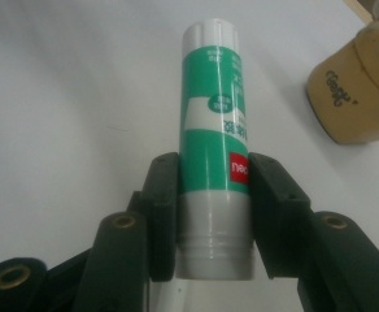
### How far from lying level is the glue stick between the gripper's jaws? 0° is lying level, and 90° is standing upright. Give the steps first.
Ends: upper (208, 19); lower (216, 279)
Axis, lower to upper (right, down, forward): x=0.00, y=-0.93, z=0.38
Up: x=0.31, y=-0.47, z=-0.83
Result: 7°

